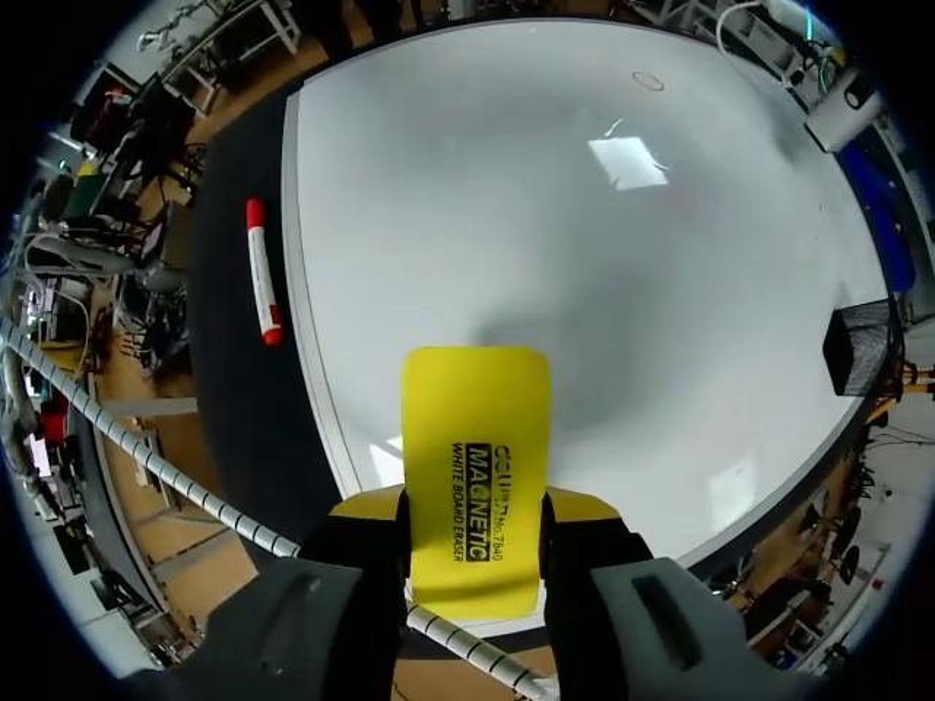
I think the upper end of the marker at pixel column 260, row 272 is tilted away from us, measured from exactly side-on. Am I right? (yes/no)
Yes
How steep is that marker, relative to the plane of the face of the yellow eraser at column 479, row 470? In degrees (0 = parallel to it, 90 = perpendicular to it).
2 degrees
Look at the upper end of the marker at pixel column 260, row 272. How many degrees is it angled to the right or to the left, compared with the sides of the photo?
8 degrees to the left
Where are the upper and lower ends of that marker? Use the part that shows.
column 253, row 198 and column 275, row 345
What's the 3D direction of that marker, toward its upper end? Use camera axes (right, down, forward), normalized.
[-0.40, -0.91, 0.12]
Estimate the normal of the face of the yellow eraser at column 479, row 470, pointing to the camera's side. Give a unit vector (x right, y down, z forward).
[-0.01, -0.16, -0.99]
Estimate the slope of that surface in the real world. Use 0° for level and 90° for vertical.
8 degrees
